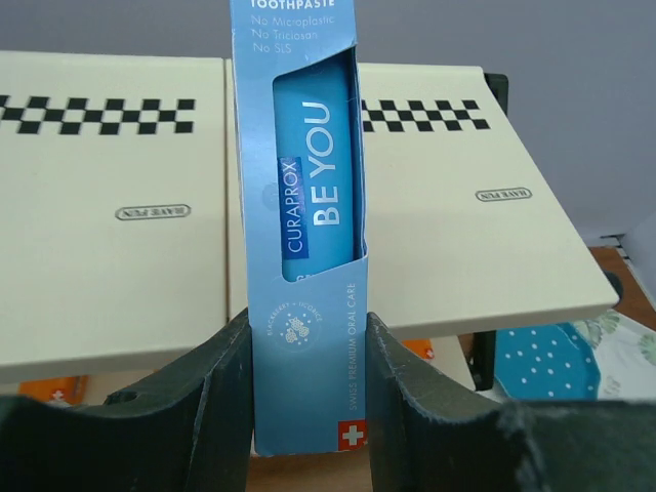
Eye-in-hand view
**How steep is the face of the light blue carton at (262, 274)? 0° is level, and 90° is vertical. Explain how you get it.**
Normal (right, down, forward): x=0.11, y=0.04, z=-0.99
Up: x=0.12, y=-0.56, z=-0.82
Result: 37 degrees

